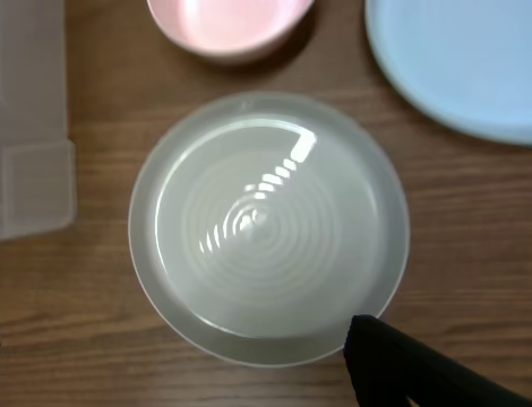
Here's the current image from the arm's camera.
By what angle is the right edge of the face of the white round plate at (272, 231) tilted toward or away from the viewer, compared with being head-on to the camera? 1° toward the viewer
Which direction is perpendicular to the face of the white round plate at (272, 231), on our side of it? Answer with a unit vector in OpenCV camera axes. [-0.03, -0.03, -1.00]
